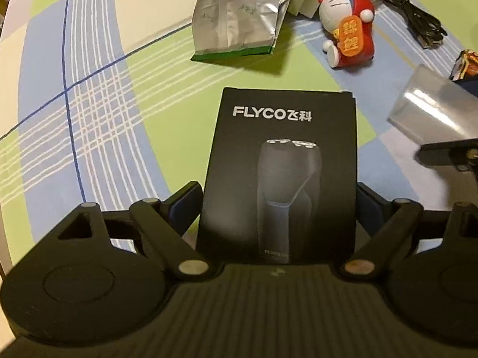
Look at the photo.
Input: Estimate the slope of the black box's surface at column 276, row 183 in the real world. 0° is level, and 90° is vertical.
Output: 2 deg
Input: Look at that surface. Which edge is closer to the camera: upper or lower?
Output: lower
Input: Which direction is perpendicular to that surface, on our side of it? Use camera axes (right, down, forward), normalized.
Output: (-0.16, -0.21, -0.97)
